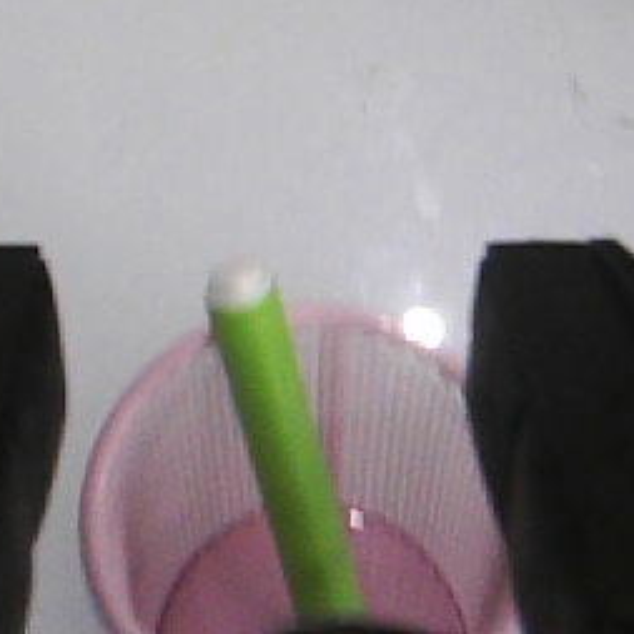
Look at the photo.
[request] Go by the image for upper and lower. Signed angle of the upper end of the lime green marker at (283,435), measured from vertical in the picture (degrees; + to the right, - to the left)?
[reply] -15
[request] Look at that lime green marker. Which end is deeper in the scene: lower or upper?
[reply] lower
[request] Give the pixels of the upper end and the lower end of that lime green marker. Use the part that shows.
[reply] (236,265) and (335,622)
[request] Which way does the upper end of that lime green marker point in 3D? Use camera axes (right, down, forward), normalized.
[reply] [-0.22, -0.84, -0.50]
